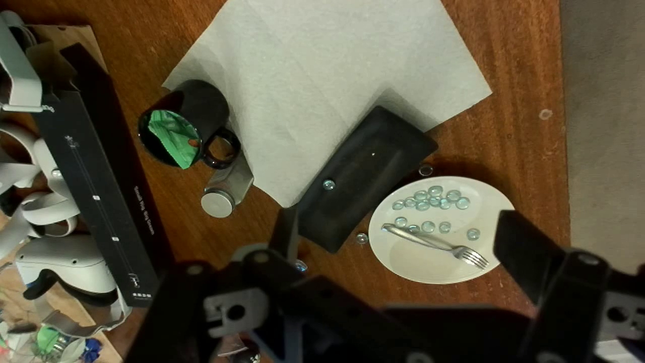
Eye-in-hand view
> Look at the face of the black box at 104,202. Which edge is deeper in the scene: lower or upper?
lower
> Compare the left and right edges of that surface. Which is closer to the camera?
right
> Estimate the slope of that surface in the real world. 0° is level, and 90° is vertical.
2 degrees
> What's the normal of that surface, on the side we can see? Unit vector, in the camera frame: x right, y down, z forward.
(-0.10, 0.56, -0.82)
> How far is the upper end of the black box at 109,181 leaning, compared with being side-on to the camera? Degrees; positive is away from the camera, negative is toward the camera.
-31
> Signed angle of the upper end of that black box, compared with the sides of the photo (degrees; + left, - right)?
20
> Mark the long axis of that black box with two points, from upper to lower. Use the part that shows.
59,45 and 154,303
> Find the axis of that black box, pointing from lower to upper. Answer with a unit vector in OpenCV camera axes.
(0.00, -0.84, -0.54)
